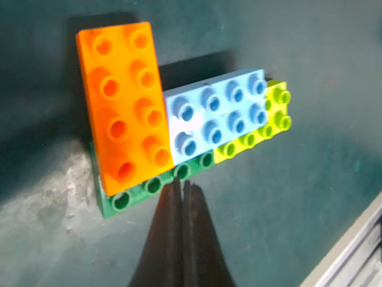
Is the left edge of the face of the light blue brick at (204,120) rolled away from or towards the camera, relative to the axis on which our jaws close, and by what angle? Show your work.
Normal (right, down, forward): (0.56, 0.21, -0.80)
Line between the fingertips: (1.00, -0.01, 0.02)
Result: 33° towards the camera

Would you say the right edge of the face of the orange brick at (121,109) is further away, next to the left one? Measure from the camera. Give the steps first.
Normal (right, down, forward): (0.45, 0.25, -0.86)
Result: yes

